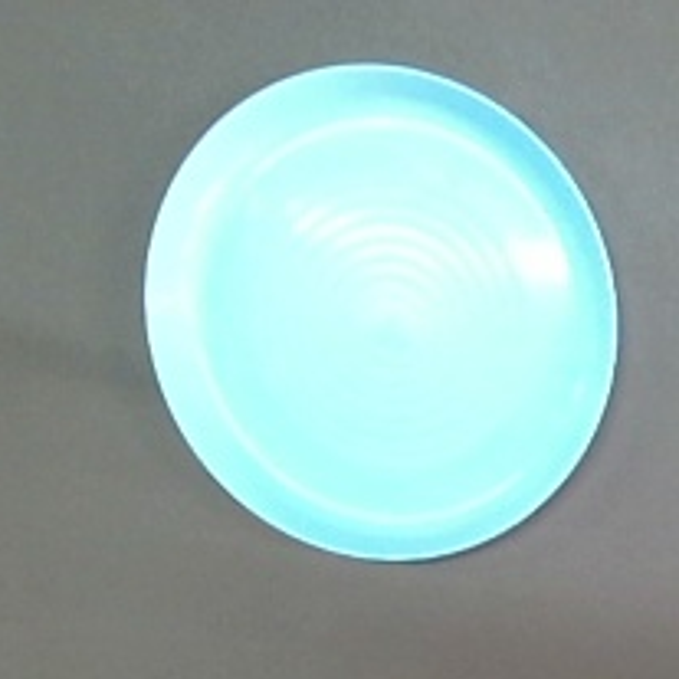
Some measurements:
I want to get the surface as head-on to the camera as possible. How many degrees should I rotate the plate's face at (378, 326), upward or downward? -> Turn it downward by 2°
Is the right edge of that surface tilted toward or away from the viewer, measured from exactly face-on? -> Toward the viewer
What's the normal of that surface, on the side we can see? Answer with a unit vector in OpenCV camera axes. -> [-0.20, -0.03, -0.98]
